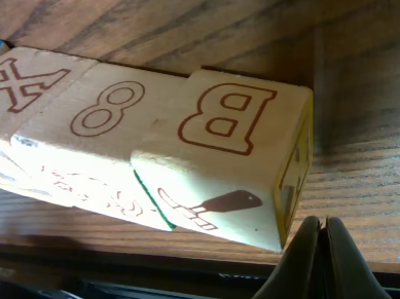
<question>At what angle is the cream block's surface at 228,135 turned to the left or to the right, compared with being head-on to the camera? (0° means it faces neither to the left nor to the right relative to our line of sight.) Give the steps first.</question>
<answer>Normal (right, down, forward): [-0.25, -0.59, -0.77]
Result: To the left by 14°.</answer>
